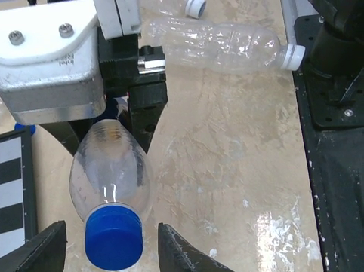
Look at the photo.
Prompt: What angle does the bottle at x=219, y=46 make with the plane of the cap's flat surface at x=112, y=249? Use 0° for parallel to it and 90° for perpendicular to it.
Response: 30 degrees

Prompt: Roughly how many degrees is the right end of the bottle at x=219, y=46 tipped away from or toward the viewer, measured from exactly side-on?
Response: 13 degrees toward the viewer

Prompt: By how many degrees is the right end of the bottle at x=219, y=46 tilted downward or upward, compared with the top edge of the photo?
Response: 9 degrees downward

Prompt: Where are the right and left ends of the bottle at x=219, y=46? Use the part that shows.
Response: x=302, y=59 and x=144, y=35

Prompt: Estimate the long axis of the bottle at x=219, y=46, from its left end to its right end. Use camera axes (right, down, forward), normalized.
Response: [0.93, 0.27, -0.25]

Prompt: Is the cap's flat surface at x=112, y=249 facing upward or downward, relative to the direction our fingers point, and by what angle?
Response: 24 degrees upward

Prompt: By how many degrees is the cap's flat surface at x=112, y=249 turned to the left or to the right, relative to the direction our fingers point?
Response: 2 degrees to the right

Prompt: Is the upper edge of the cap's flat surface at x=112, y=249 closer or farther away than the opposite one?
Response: closer

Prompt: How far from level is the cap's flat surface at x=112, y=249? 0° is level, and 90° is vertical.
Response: 52 degrees

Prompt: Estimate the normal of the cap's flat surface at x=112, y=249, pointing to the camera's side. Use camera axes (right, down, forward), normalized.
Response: [0.22, 0.26, -0.94]

